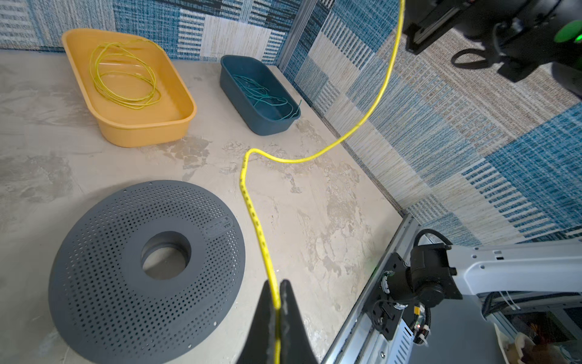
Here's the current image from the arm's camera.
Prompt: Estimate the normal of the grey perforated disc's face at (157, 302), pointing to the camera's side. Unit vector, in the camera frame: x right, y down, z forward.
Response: x=0.48, y=-0.54, z=-0.69

